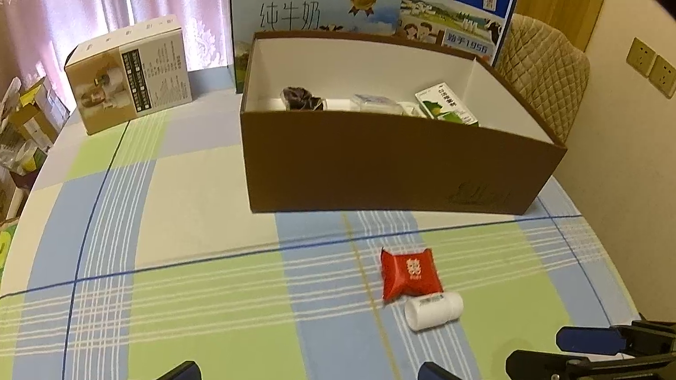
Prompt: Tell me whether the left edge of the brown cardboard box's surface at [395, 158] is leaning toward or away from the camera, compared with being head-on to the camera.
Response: Toward the camera

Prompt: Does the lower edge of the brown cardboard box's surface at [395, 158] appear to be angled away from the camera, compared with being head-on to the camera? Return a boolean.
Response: True

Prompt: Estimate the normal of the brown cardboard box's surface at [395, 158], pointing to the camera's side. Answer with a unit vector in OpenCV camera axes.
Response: x=0.13, y=0.70, z=-0.70

